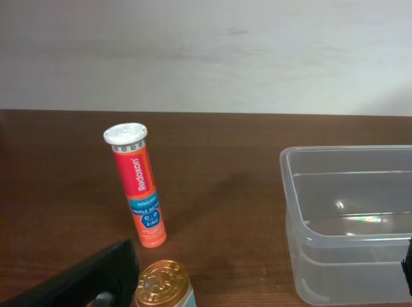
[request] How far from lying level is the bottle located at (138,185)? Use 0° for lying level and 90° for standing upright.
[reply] 88°
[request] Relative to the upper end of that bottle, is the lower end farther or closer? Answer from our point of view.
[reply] farther
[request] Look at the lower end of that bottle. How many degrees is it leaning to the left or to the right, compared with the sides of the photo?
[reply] 15° to the right
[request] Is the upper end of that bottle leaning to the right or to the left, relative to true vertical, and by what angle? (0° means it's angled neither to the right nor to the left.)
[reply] 0°
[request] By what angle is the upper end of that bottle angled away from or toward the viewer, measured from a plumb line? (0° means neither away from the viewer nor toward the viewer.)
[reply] 2° toward the viewer
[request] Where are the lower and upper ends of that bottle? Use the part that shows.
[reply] (155,247) and (121,123)
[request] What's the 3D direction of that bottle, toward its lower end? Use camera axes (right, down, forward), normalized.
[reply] x=0.07, y=0.84, z=0.54
